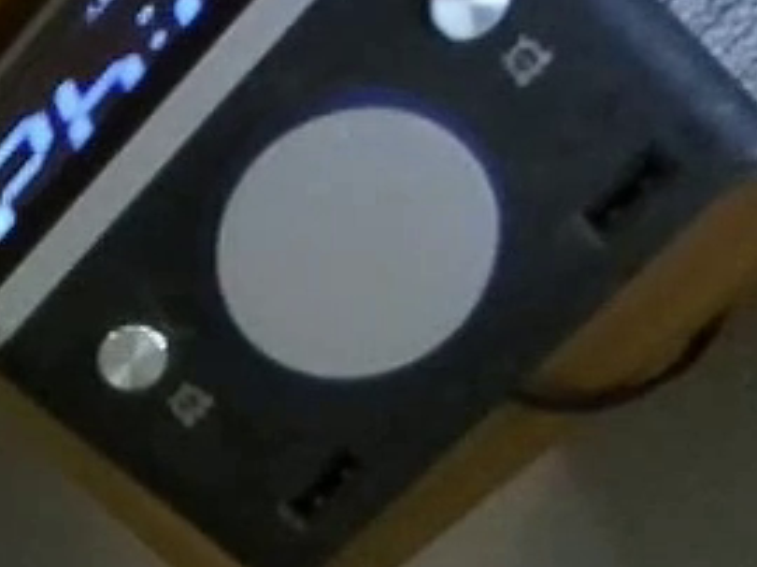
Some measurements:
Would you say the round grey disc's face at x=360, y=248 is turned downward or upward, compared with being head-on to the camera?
down
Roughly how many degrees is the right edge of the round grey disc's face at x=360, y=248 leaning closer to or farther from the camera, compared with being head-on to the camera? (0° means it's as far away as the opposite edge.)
7 degrees farther
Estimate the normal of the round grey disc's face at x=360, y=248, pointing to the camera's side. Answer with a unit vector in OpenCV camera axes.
(0.12, 0.35, -0.93)
